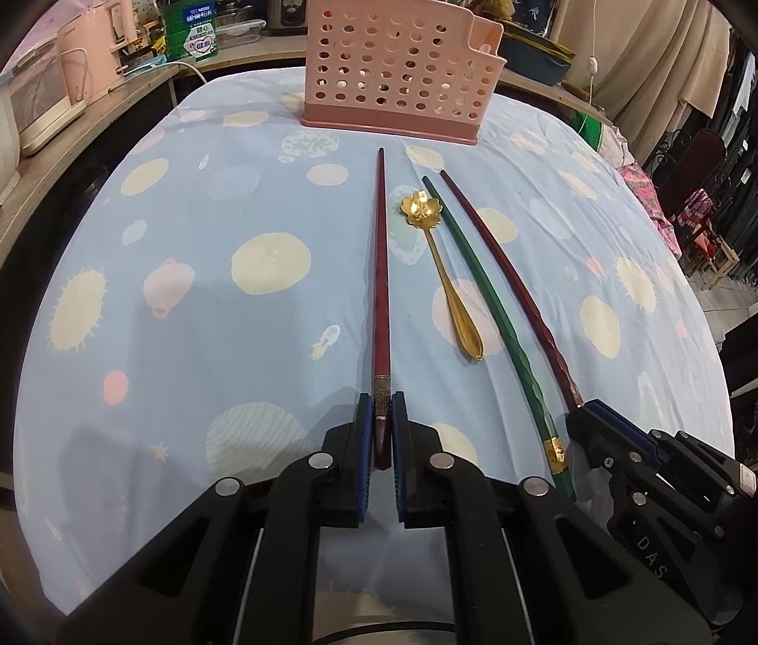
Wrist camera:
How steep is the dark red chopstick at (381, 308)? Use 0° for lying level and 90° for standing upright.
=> 2°.
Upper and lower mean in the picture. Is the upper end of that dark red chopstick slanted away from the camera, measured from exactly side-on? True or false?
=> True.
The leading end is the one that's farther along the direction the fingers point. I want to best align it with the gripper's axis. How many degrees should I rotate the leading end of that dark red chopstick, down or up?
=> Turn it 44° down.
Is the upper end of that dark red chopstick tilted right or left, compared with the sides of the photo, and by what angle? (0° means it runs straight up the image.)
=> 0°.
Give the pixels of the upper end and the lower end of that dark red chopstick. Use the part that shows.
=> (380, 148) and (381, 469)
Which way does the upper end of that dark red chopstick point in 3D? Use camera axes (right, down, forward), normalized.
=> [0.00, -0.86, 0.51]
